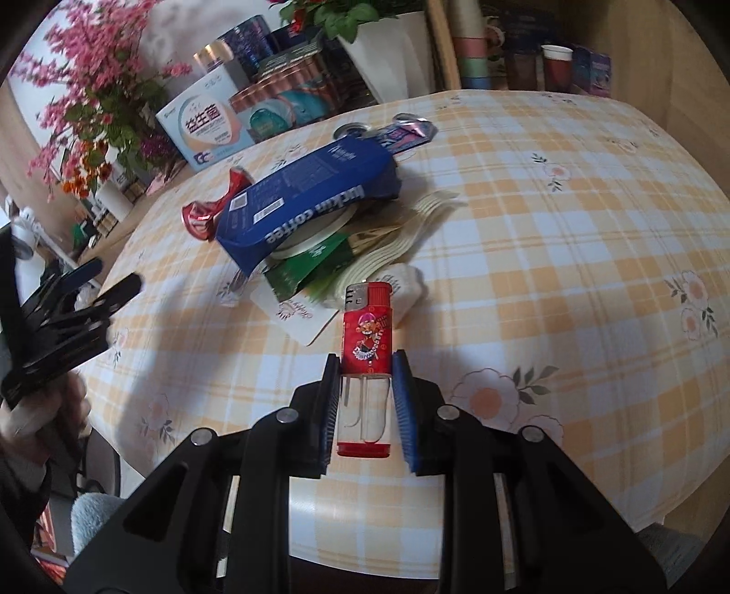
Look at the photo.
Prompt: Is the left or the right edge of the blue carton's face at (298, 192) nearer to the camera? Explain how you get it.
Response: Normal (right, down, forward): (-0.35, -0.60, -0.71)
Result: right

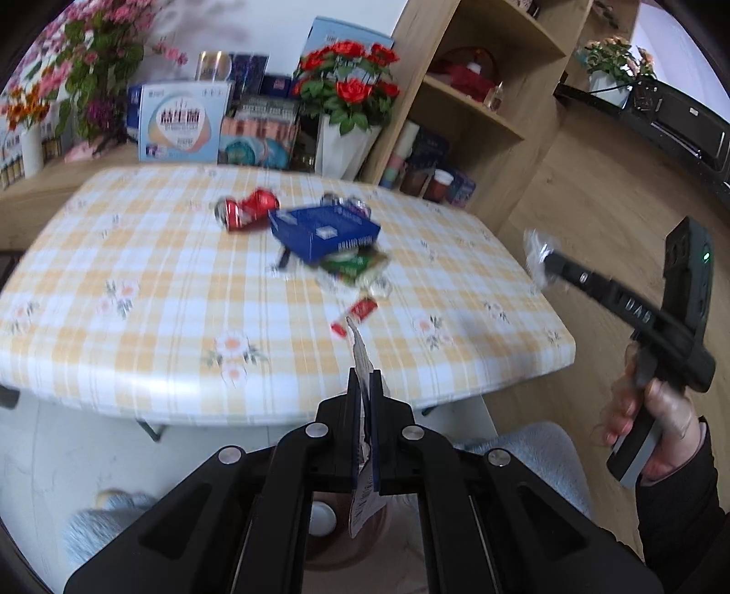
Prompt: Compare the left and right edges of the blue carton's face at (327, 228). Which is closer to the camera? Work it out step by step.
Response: Normal (right, down, forward): (0.25, -0.75, -0.61)
Result: left

